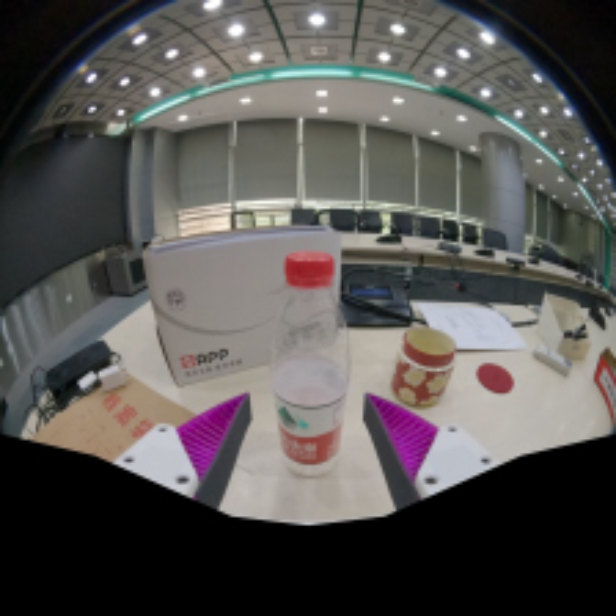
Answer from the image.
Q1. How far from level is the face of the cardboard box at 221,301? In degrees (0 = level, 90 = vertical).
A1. 90°

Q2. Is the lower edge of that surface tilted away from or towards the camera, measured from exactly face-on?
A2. Away from the camera

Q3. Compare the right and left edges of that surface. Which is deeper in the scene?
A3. The right edge

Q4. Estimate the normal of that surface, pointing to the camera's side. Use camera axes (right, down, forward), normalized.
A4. [0.48, 0.35, -0.80]

